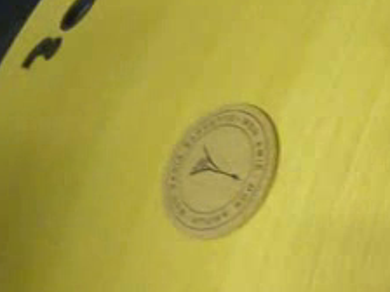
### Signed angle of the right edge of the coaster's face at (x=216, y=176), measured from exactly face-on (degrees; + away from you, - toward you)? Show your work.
Normal (right, down, forward): x=-0.65, y=-0.39, z=-0.66
Result: -42

